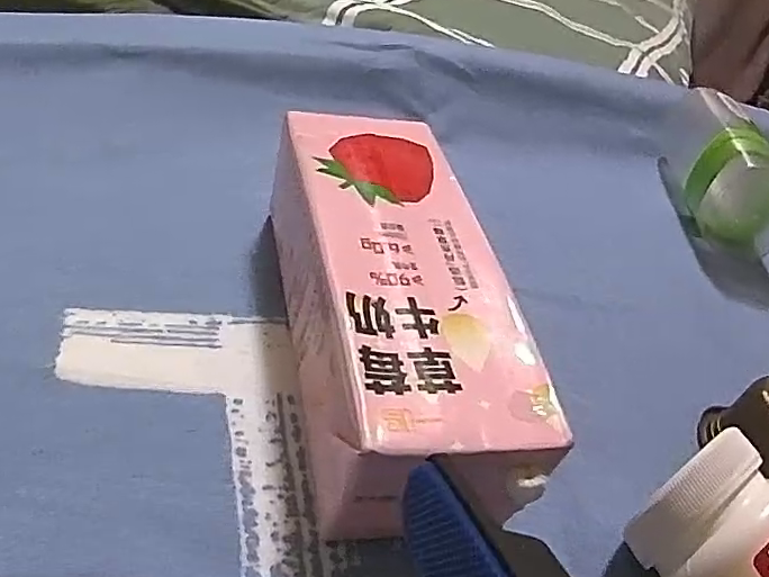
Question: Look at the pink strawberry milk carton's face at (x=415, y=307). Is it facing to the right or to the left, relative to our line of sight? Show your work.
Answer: Normal (right, down, forward): x=0.27, y=-0.70, z=-0.66
Result: Right

